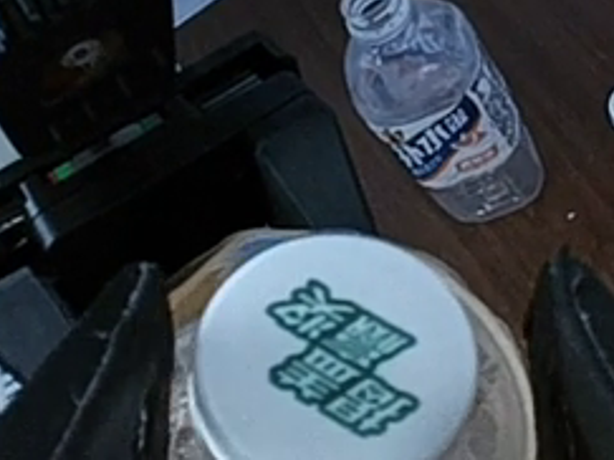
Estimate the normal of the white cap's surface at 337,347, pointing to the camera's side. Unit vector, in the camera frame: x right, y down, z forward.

[-0.02, -0.39, -0.92]

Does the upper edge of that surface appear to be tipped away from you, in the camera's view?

yep

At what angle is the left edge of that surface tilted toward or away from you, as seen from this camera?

0 degrees

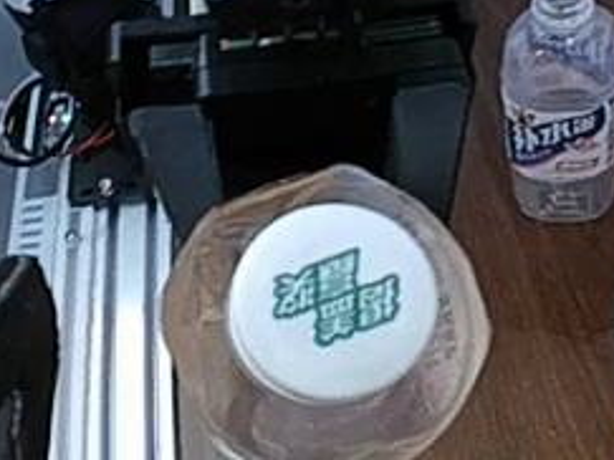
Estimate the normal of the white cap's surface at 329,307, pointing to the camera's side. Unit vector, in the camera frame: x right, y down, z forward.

[-0.02, 0.02, -1.00]

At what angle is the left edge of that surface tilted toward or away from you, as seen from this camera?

0 degrees

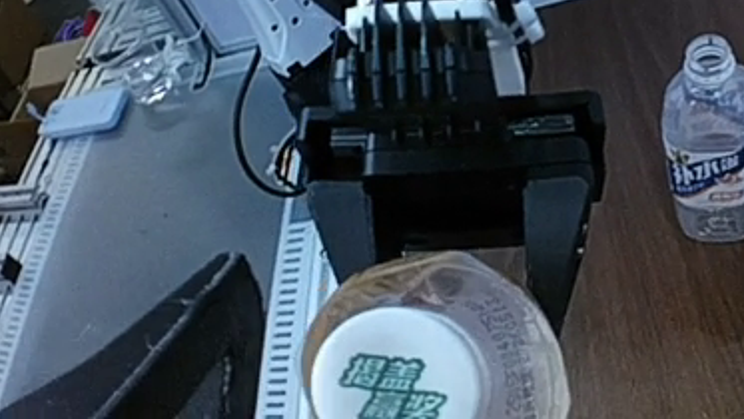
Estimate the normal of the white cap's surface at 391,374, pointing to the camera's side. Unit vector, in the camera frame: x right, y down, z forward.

[-0.16, -0.31, -0.94]

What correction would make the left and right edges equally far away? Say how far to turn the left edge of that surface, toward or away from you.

turn it toward me by 9 degrees

